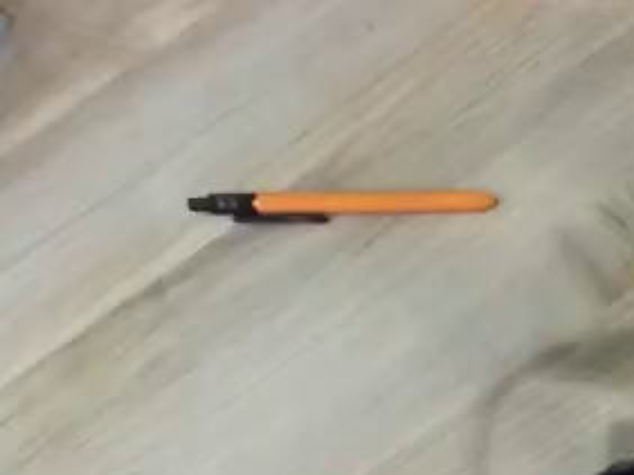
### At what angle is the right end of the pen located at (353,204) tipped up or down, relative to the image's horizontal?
up by 2 degrees

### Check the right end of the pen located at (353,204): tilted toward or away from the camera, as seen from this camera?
toward

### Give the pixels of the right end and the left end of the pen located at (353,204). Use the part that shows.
(495,200) and (191,209)

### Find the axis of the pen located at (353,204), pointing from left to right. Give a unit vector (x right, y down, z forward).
x=0.92, y=-0.07, z=-0.39

